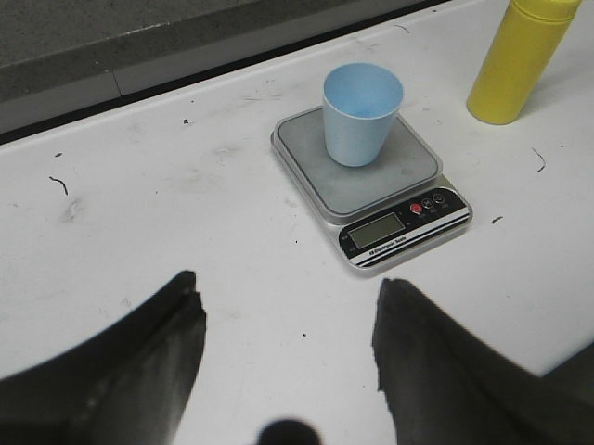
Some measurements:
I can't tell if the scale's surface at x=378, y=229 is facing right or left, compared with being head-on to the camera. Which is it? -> Right.
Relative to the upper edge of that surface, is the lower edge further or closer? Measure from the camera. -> Closer.
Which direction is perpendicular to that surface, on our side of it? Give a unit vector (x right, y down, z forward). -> x=0.08, y=-0.46, z=-0.89
